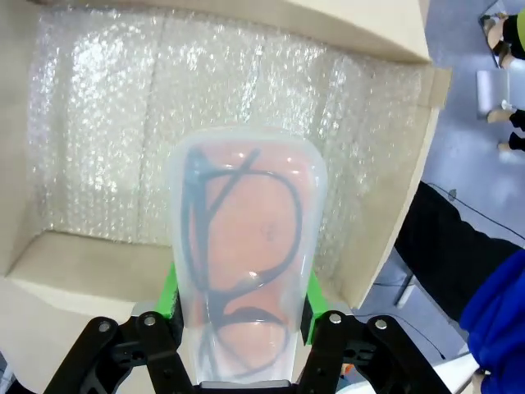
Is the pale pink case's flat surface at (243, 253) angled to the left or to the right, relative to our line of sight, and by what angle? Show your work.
Normal (right, down, forward): x=0.09, y=0.25, z=-0.97
Result: right by 2 degrees
